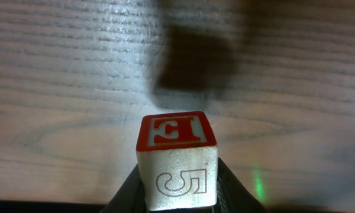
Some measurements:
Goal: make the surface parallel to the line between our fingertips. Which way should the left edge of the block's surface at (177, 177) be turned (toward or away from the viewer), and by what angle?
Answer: Turn it away from the viewer by 2 degrees
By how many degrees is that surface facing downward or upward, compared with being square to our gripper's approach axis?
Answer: Up by 6 degrees
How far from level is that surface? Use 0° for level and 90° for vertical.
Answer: 30 degrees
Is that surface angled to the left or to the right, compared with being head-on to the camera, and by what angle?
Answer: Right by 4 degrees
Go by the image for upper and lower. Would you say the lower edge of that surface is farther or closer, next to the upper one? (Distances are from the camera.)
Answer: Farther
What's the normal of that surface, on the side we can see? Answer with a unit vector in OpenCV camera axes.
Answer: x=0.05, y=0.32, z=-0.95
